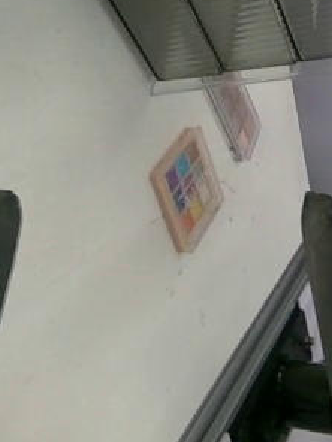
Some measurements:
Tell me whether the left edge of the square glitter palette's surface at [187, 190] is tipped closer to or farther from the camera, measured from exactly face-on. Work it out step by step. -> Normal (right, down, forward): [0.84, -0.02, -0.55]
Result: Closer
